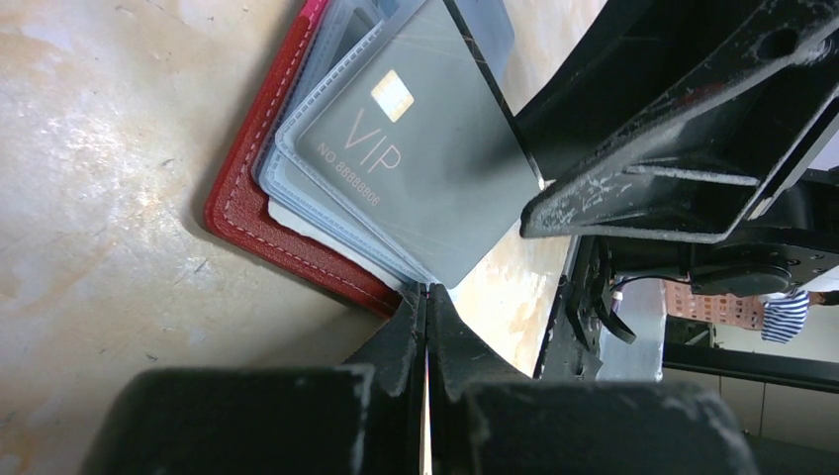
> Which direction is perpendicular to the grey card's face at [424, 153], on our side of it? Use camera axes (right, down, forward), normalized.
[0.60, 0.43, -0.68]
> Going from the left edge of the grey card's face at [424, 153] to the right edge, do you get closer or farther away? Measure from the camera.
farther away
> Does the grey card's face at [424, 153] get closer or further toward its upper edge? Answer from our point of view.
closer
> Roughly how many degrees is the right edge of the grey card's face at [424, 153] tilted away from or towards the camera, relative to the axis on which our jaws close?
away from the camera by 38°
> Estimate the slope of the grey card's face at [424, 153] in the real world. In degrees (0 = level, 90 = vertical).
28°
